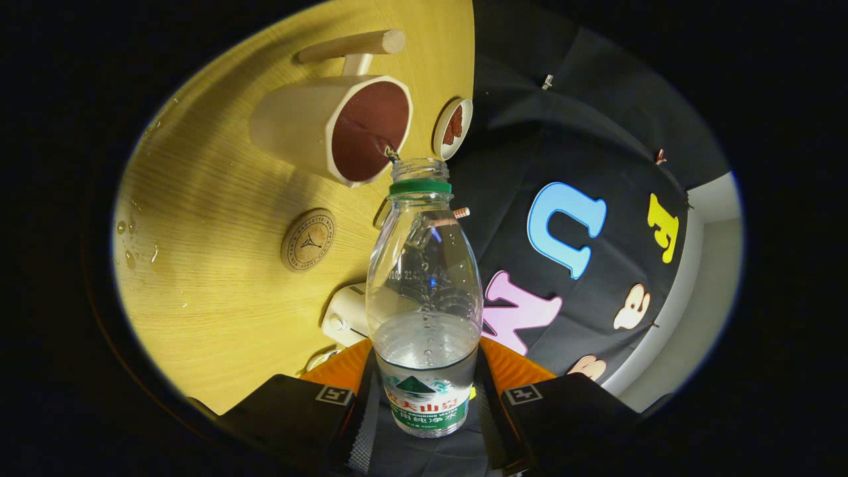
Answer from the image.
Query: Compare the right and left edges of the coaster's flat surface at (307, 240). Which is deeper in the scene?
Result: right
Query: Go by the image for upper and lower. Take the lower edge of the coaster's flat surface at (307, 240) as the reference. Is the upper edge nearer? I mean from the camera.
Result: yes
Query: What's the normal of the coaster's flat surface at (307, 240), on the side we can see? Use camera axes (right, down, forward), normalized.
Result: (0.91, 0.37, -0.17)
